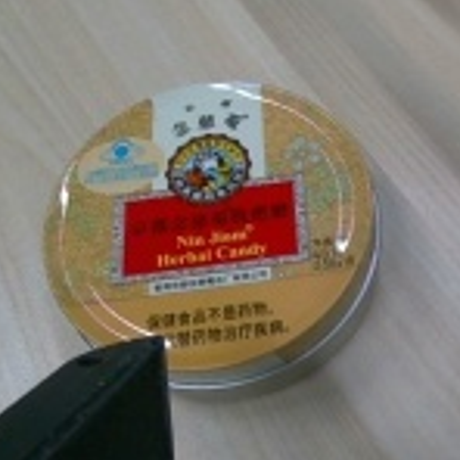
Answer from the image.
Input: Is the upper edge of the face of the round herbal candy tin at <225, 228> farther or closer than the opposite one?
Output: Farther
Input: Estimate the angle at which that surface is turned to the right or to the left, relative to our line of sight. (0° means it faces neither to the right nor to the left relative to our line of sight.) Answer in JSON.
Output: {"direction": "left", "degrees": 16}
